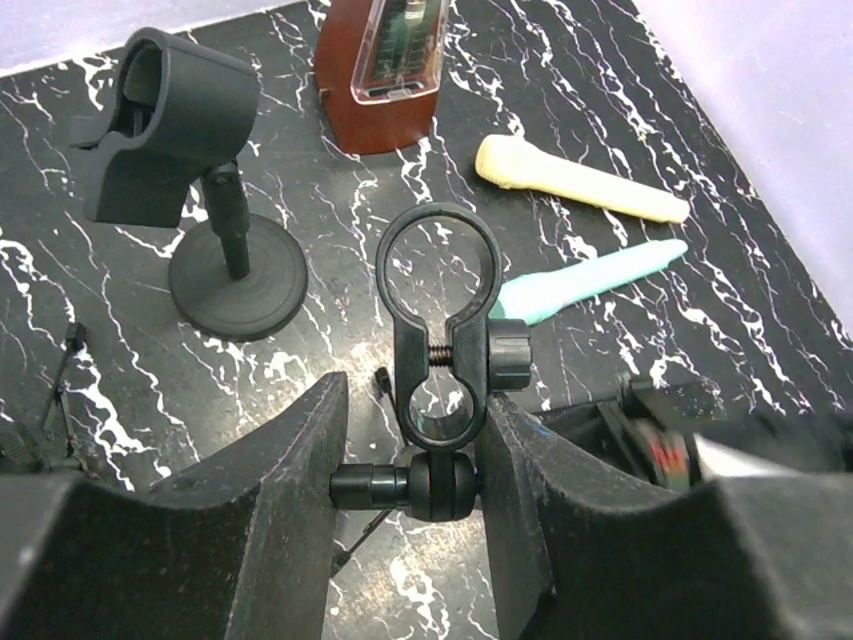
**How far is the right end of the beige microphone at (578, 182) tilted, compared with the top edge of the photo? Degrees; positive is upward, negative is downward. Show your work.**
Ends: right (687, 215); left (477, 153)
Result: -17

